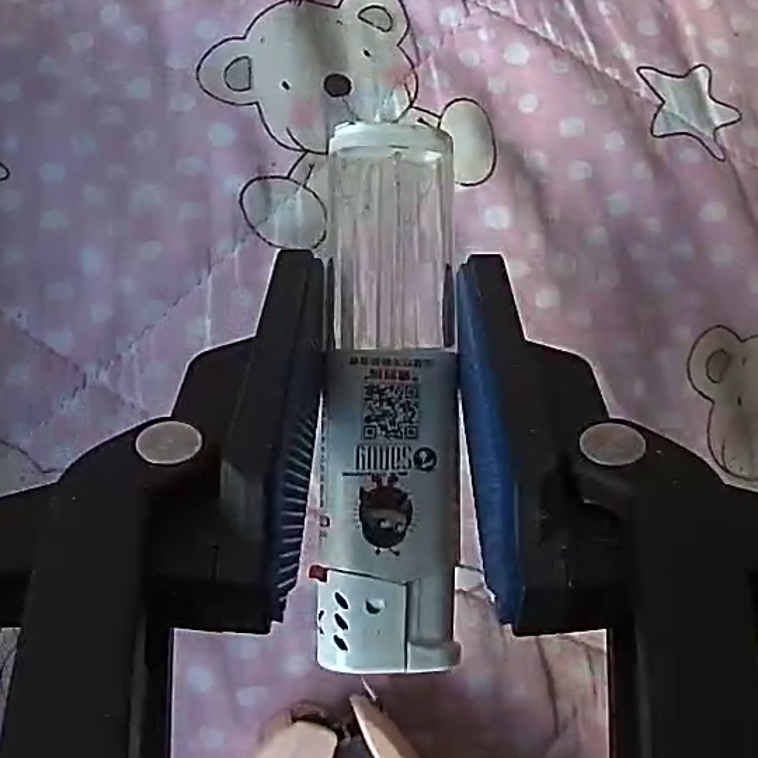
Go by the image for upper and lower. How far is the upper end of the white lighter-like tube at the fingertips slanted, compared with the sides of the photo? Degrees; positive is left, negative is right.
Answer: -1
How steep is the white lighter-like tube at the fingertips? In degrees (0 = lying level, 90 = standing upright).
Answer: 1°
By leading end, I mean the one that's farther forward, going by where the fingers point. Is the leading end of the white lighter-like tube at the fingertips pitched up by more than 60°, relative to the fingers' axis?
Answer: Nope
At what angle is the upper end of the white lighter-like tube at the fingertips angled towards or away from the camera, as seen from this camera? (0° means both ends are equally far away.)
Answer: Away by 7°
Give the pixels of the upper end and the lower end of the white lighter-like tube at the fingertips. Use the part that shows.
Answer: (x=394, y=123) and (x=382, y=675)
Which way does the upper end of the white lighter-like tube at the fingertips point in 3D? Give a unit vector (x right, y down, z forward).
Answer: (0.02, -0.99, 0.14)
